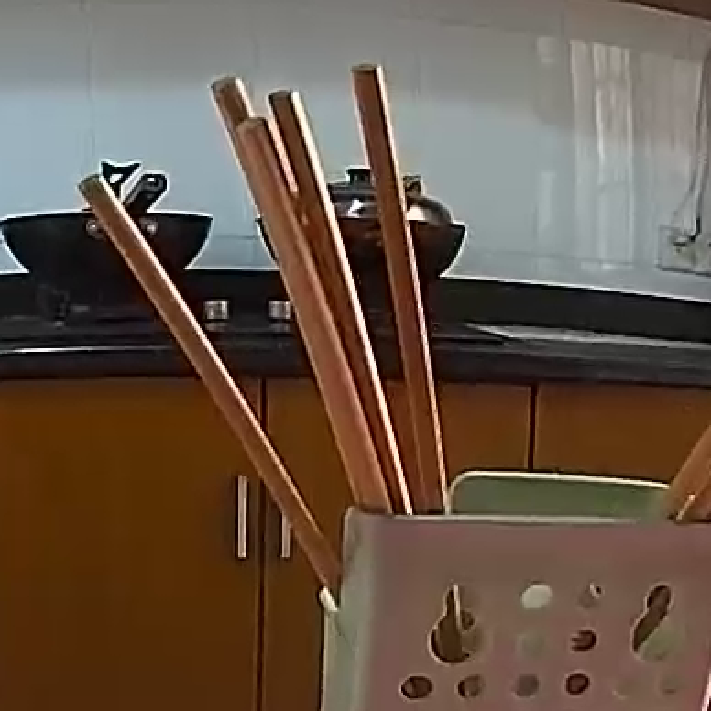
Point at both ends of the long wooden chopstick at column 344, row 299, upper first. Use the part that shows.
column 277, row 91 and column 402, row 510
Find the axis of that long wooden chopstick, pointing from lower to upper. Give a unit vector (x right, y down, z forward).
(-0.23, -0.85, -0.47)
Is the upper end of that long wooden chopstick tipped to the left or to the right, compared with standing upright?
left
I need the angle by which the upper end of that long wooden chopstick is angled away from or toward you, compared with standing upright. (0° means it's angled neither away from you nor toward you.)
26° toward
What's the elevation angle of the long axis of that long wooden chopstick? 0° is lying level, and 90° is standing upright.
60°
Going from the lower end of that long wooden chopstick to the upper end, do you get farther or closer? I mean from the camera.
closer
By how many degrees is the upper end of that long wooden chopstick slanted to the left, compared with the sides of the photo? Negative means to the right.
17
